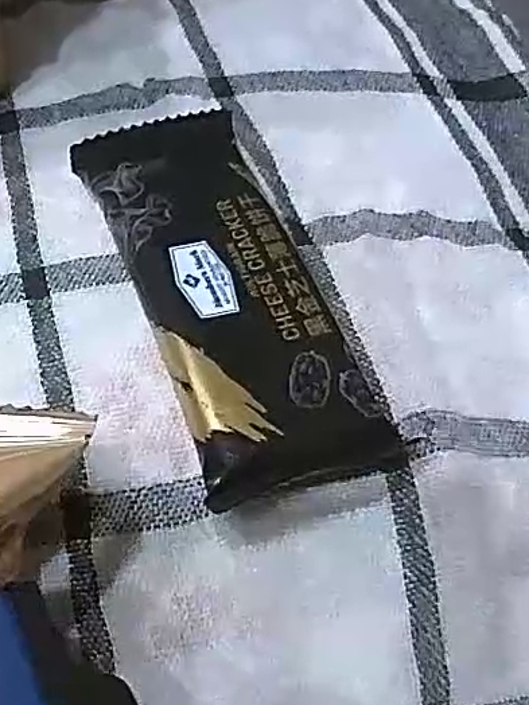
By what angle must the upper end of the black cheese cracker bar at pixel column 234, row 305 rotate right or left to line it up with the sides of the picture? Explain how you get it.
Ends: upper column 137, row 106; lower column 314, row 511
Result: Turn it right by 24 deg.

